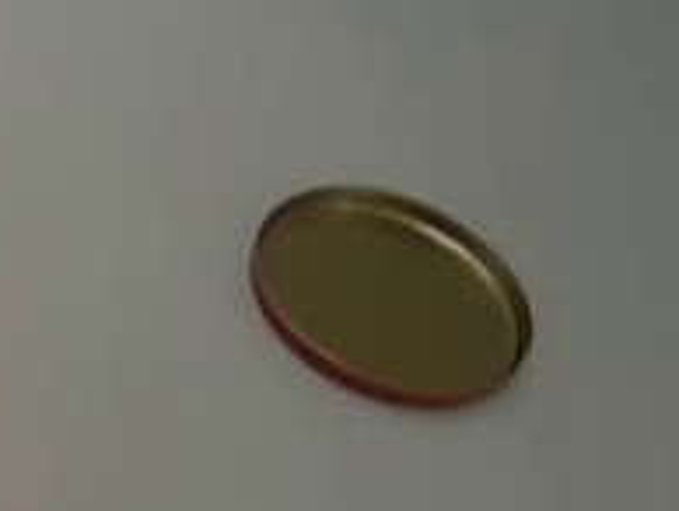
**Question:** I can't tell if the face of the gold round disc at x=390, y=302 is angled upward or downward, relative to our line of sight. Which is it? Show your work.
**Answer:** Normal (right, down, forward): [0.42, -0.60, -0.68]
Result: Up

